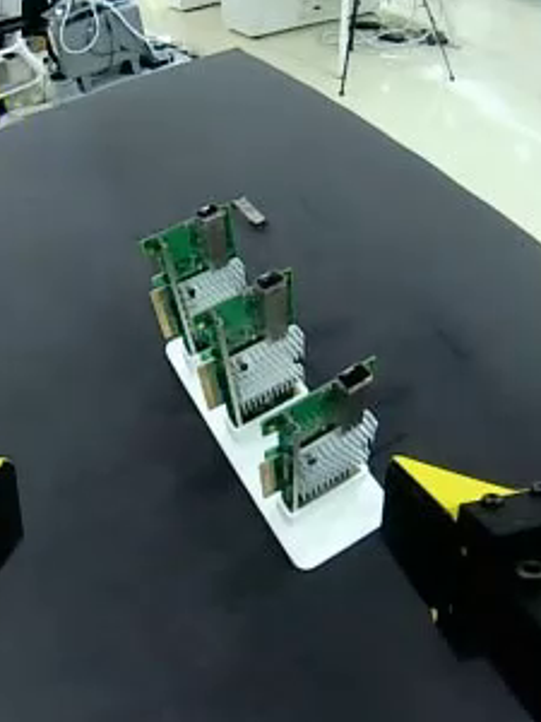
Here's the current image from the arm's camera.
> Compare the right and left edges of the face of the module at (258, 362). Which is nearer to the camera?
Left
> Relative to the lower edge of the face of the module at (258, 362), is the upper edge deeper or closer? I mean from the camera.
Closer
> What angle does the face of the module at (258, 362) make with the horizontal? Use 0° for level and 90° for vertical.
88°
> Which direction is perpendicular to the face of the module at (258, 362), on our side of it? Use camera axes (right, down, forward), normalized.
x=0.47, y=0.72, z=-0.52
